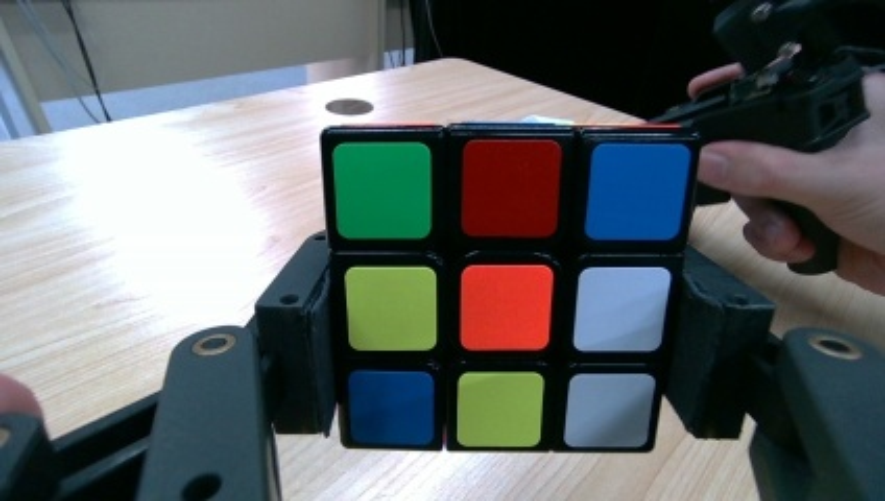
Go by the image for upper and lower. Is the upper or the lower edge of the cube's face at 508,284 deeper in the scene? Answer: the lower edge
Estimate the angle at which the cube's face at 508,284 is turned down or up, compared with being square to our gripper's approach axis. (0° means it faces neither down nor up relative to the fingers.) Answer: 6° up
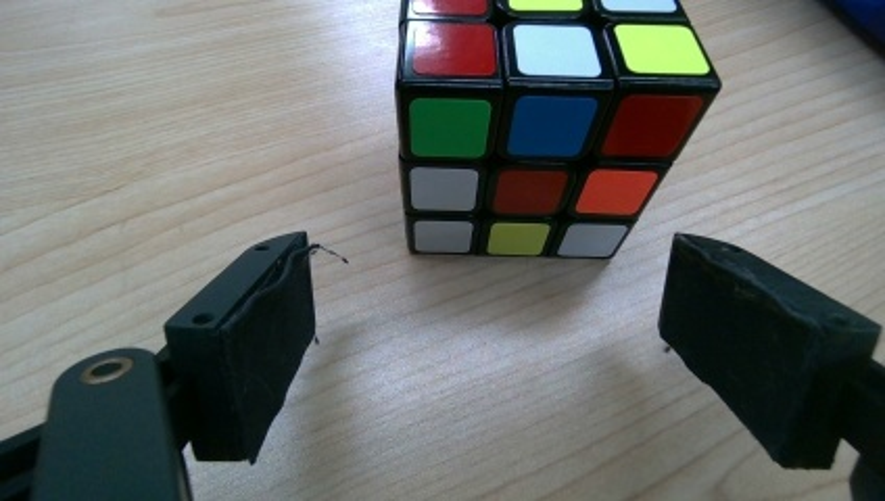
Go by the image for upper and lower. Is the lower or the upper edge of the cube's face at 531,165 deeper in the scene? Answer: the lower edge
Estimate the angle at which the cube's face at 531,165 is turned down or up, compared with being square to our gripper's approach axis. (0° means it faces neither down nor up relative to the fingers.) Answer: 36° down
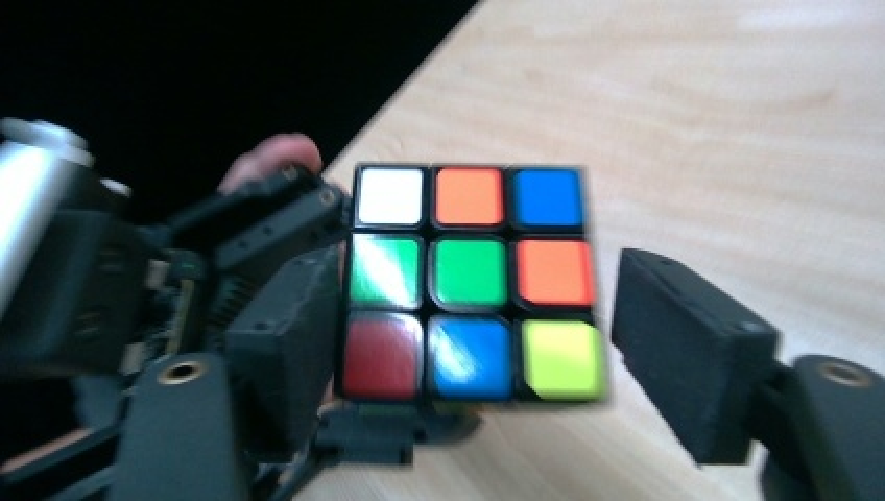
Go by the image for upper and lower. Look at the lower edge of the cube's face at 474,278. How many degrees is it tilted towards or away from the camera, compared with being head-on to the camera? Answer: 19° towards the camera
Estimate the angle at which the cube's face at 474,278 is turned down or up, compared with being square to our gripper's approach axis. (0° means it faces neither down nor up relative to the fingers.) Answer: 40° up
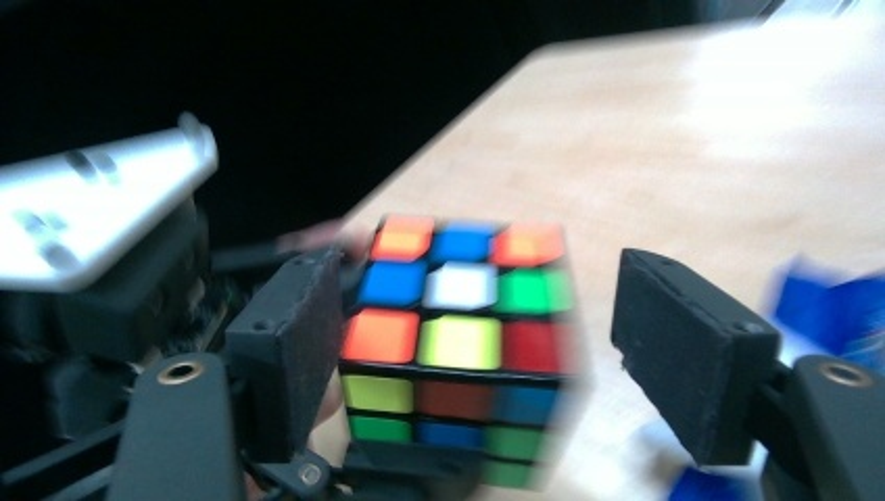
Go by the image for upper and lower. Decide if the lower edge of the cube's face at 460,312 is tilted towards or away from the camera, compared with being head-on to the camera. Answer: towards the camera
